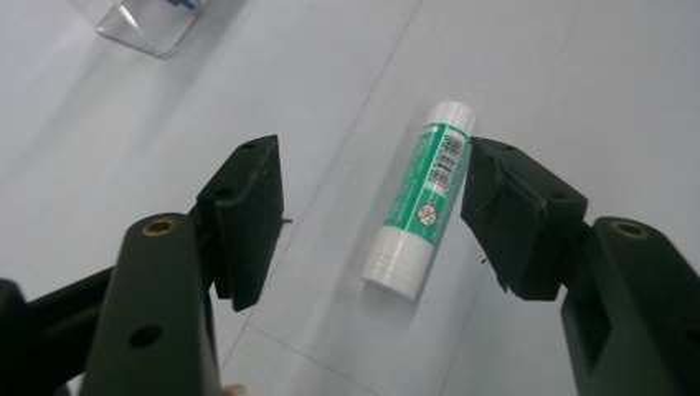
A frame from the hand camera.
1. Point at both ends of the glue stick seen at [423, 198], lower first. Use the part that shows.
[387, 289] and [459, 103]
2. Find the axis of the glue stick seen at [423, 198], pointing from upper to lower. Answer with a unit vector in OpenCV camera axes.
x=-0.39, y=0.88, z=-0.27
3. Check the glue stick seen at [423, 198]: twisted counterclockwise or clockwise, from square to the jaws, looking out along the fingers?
CW
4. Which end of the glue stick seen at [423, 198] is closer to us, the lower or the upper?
Lower
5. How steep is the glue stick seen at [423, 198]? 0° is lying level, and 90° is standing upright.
0 degrees
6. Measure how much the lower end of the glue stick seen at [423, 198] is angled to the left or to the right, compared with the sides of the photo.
21 degrees left
